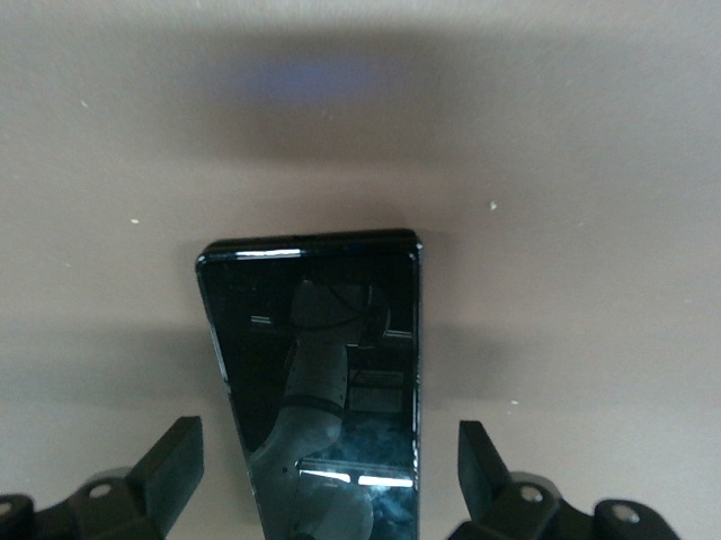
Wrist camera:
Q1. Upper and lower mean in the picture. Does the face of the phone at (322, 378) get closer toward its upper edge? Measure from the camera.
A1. Yes

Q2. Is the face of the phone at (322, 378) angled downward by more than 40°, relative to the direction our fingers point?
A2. No

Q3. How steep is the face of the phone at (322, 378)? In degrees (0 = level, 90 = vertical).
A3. 3°

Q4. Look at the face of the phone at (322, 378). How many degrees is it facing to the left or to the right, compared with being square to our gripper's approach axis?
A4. Left by 1°

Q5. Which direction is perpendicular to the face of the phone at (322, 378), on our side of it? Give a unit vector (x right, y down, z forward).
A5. x=0.00, y=0.44, z=-0.90

